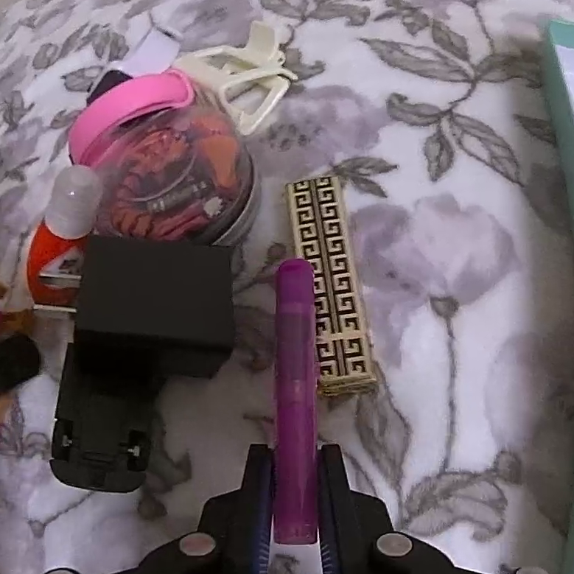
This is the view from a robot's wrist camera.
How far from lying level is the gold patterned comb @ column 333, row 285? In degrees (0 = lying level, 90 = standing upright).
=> 1°
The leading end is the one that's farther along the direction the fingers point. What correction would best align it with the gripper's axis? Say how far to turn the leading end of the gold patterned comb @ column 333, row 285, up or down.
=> turn it 55° down
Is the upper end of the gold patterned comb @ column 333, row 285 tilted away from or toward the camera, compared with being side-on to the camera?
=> away
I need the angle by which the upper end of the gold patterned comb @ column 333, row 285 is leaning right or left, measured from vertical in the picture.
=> 12° left
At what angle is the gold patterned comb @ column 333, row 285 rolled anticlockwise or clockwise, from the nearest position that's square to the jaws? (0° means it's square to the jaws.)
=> 11° anticlockwise
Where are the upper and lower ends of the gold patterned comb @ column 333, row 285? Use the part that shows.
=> column 309, row 179 and column 355, row 392
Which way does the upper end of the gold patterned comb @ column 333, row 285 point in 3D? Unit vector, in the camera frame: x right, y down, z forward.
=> x=-0.15, y=-0.89, z=0.44
